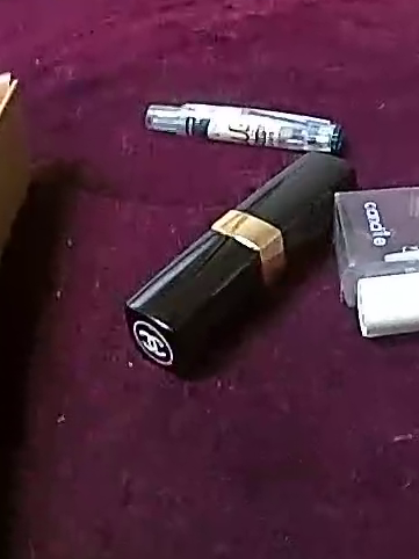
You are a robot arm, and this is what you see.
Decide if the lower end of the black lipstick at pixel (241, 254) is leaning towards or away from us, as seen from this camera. towards
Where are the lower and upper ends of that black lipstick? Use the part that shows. (145, 357) and (343, 157)
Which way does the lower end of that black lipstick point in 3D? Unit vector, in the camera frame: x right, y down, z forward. [-0.61, 0.61, -0.50]
